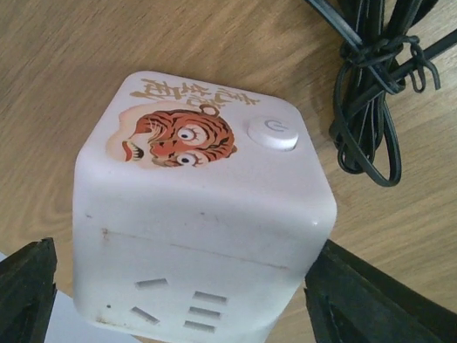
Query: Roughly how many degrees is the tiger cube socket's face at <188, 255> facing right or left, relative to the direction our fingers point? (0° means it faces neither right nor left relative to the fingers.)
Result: 5 degrees left
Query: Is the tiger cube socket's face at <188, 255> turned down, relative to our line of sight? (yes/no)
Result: yes
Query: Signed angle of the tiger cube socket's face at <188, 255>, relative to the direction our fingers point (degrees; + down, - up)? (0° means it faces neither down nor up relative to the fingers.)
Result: 5
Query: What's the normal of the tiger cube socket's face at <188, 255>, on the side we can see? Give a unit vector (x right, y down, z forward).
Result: [0.03, 0.59, -0.81]
